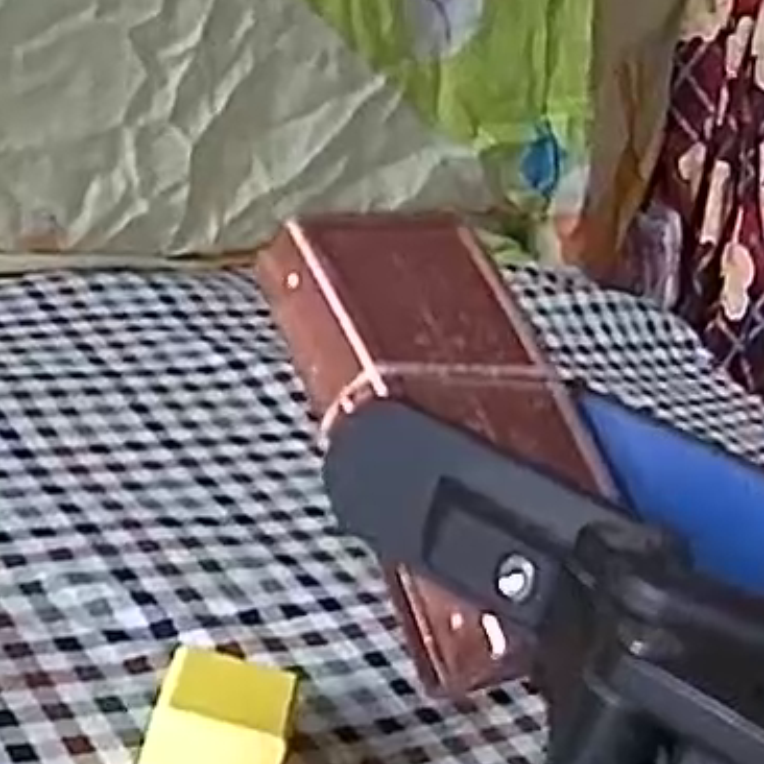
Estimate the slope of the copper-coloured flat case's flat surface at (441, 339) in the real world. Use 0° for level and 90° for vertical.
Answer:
28°.
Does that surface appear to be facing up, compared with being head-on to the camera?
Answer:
Yes.
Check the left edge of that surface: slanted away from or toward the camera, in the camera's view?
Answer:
Toward the camera.
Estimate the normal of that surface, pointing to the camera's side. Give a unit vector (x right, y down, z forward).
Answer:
[0.53, -0.60, -0.60]
